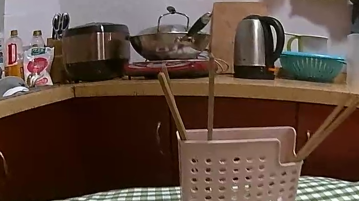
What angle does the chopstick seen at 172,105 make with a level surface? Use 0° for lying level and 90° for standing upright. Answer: 65°
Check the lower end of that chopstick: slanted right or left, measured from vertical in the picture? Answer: right
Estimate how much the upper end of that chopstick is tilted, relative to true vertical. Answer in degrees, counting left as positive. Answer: 17
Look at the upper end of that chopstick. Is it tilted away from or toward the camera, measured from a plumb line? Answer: toward
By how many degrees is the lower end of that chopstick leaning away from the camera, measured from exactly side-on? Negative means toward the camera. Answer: 28
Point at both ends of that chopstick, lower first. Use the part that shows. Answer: 185,140 and 160,70
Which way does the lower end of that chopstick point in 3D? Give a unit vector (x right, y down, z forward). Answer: (0.29, 0.84, 0.46)
